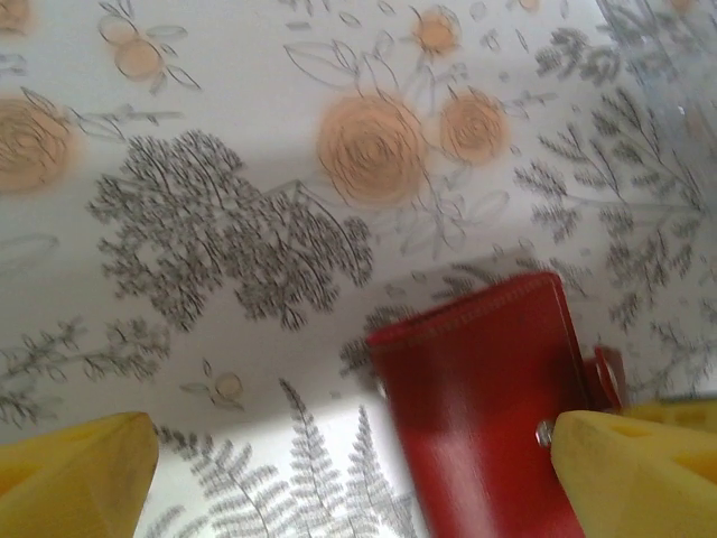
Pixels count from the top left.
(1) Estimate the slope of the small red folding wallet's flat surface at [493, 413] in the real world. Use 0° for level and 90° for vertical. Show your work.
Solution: Normal (right, down, forward): [0.28, -0.05, -0.96]
Up: [0.30, -0.08, -0.95]
Result: 2°
